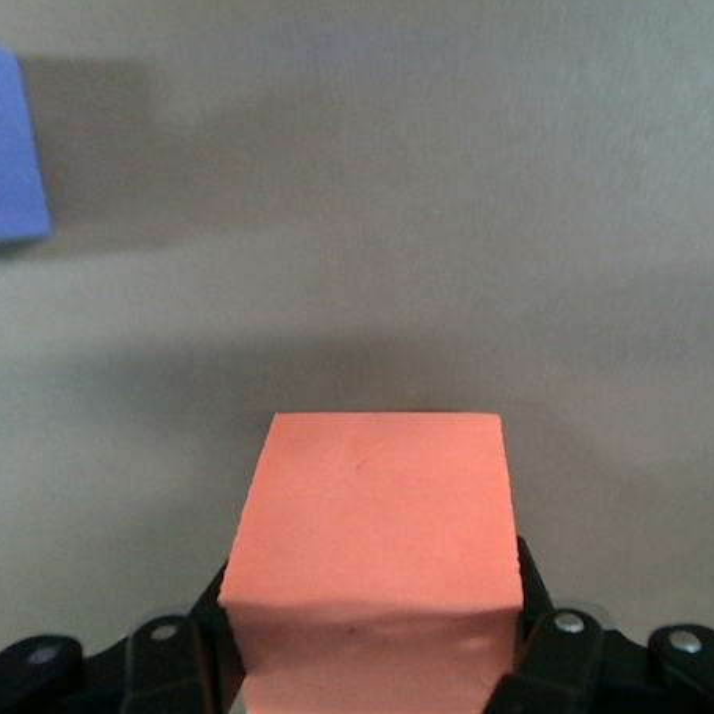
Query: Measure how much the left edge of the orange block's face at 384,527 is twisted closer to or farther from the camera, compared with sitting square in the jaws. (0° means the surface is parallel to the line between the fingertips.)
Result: 0°
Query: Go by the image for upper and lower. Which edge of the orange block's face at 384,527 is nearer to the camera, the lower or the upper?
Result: the lower edge
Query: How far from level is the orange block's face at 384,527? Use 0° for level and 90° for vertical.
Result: 69°
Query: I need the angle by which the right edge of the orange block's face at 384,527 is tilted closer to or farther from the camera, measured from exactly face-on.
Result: 4° closer to the camera
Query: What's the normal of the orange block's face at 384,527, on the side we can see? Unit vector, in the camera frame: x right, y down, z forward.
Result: (-0.07, -0.83, -0.56)
